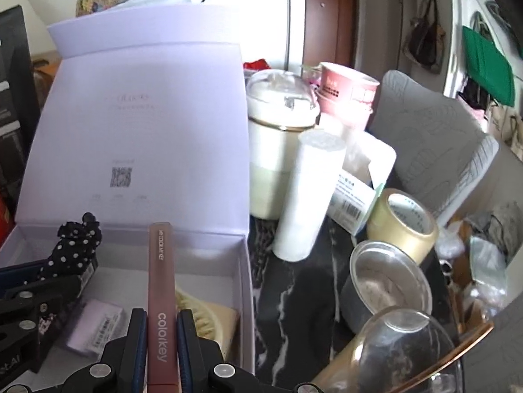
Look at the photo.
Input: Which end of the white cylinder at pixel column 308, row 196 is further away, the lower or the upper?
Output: The lower end
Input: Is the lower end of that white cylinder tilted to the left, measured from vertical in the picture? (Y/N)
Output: Y
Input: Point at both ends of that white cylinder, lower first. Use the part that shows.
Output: column 287, row 261 and column 324, row 130
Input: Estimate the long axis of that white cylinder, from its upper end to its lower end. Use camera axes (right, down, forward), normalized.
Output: (-0.14, 0.80, 0.58)
